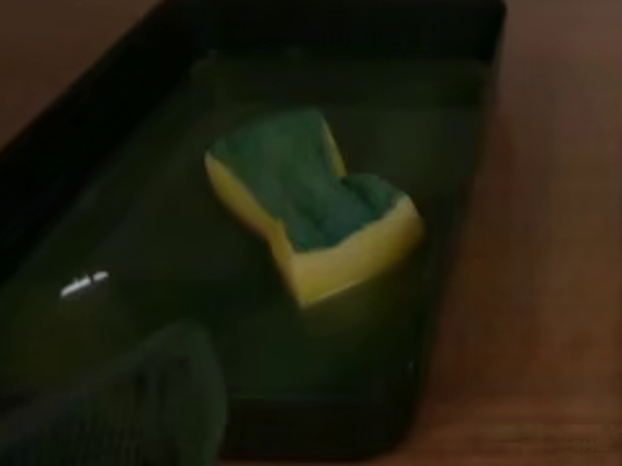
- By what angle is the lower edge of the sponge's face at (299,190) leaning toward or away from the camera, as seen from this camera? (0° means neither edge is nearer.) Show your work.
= Normal (right, down, forward): [-0.16, -0.71, -0.68]
Result: 49 degrees toward
